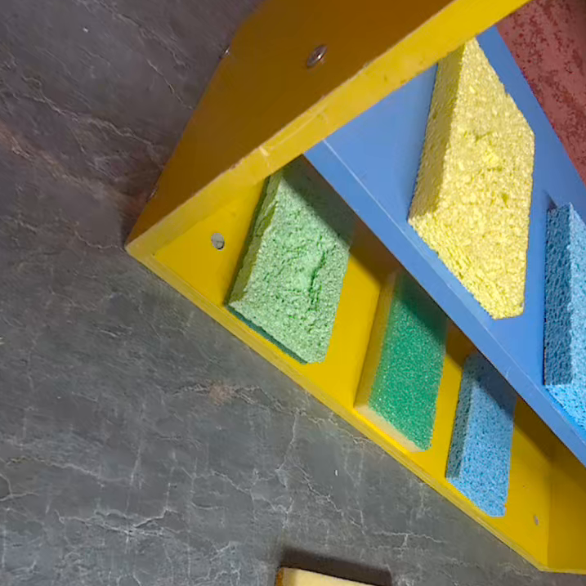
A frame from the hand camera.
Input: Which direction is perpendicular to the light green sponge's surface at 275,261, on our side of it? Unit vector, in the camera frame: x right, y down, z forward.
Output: x=0.65, y=-0.28, z=-0.71
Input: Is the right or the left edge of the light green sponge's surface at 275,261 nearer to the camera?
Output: Left
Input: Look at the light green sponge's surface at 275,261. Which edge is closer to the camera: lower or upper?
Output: Lower
